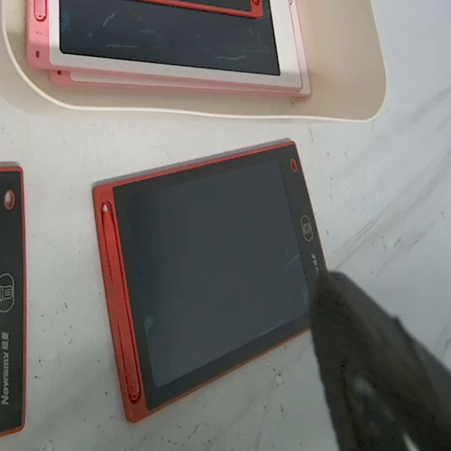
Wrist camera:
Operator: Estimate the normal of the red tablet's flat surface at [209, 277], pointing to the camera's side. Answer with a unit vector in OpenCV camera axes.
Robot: x=0.70, y=0.00, z=-0.72
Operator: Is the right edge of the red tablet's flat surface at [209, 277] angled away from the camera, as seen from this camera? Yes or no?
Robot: Yes.
